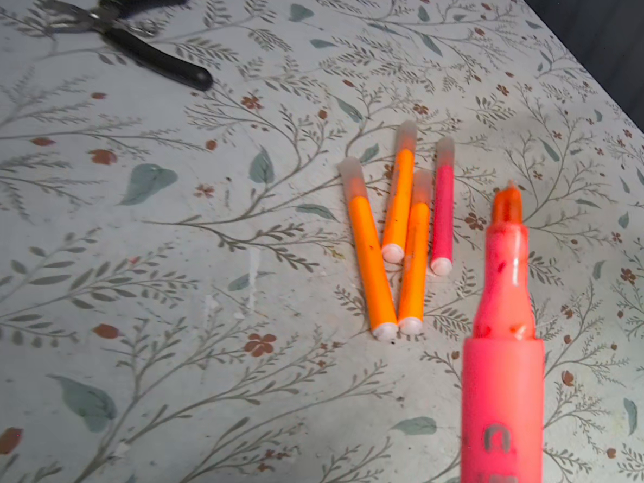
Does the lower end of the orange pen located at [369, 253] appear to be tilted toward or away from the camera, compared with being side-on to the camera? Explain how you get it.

Ends: lower [387, 340]; upper [348, 157]
Axis, upper to lower (right, down, forward): (0.10, 0.79, -0.60)
Result: toward

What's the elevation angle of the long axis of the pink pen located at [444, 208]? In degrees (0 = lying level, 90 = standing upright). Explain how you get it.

Ends: lower [441, 275]; upper [446, 136]
Axis, upper to lower (right, down, forward): (-0.20, 0.76, -0.61)
Up: (0.06, -0.61, -0.79)
Result: 0°

